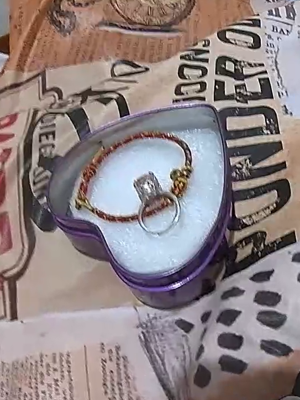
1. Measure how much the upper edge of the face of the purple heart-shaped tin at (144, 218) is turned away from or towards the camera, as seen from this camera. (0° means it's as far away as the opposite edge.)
38° away
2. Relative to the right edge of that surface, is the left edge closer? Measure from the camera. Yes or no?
no
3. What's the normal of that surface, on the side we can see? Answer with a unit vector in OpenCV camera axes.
(-0.29, -0.63, -0.72)
